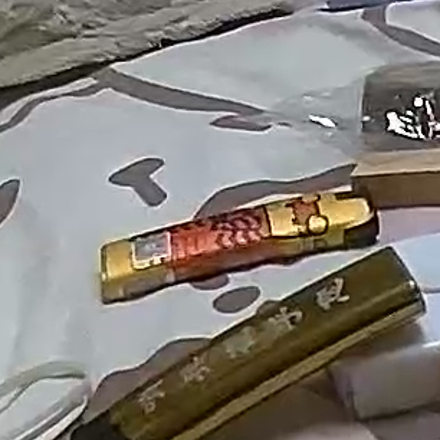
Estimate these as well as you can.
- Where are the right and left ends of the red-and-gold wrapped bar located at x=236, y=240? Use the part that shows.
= x=377, y=210 and x=98, y=279
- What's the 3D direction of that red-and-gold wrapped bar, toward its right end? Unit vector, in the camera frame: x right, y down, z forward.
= [0.98, -0.18, 0.05]
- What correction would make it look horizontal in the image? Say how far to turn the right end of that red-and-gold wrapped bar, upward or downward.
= Turn it down by 14 degrees
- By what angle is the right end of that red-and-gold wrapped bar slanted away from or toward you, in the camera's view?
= Away by 4 degrees
